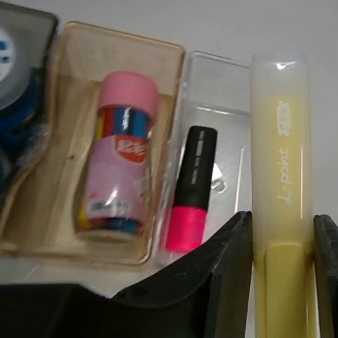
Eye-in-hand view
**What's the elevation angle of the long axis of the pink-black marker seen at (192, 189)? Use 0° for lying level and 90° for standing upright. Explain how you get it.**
Ends: lower (182, 254); upper (203, 126)
Axis, upper to lower (right, down, forward): (-0.18, 0.91, -0.38)
Up: (0.02, -0.37, -0.93)
Result: 1°

